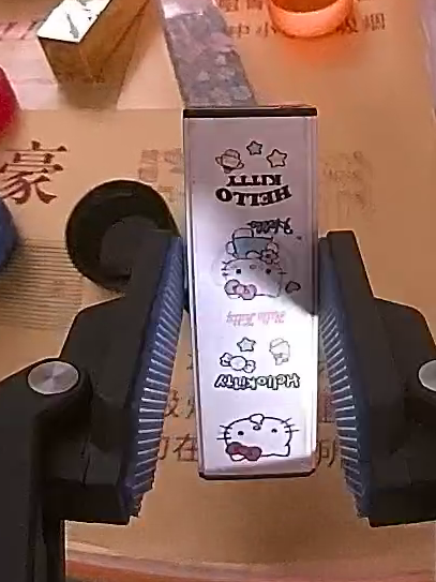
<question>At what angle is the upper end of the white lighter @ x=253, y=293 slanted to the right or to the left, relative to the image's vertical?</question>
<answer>1 deg left</answer>
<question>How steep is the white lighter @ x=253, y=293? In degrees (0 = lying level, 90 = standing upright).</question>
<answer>32 deg</answer>
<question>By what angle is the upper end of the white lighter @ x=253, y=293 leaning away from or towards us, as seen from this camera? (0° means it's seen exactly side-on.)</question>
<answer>11 deg towards</answer>
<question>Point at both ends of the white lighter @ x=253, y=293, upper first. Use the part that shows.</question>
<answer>x=251, y=107 and x=255, y=477</answer>
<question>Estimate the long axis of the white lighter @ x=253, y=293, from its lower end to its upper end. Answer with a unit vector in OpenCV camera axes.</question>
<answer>(-0.01, -0.98, -0.18)</answer>
